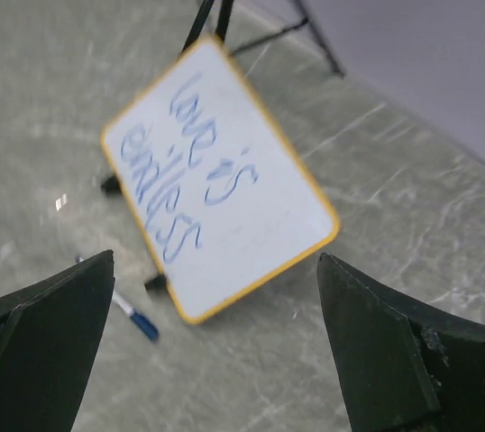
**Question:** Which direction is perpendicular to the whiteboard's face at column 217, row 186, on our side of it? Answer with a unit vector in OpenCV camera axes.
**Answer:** [-0.42, -0.08, -0.90]

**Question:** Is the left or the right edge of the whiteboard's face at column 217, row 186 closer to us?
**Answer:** Right

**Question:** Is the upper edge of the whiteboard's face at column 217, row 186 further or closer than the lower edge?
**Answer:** Further

